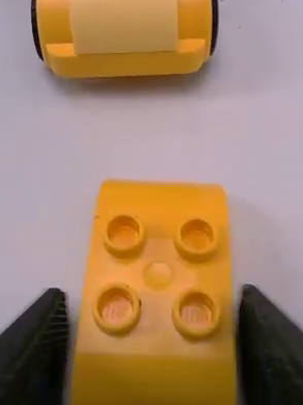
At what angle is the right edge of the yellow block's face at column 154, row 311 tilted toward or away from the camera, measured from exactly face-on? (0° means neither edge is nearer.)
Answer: toward the camera by 1 degree
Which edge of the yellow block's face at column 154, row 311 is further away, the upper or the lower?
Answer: the upper edge
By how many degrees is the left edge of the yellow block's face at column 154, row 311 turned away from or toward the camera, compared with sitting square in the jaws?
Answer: 0 degrees
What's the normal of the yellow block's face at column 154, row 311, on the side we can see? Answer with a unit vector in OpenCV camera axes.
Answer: (-0.02, -0.41, -0.91)
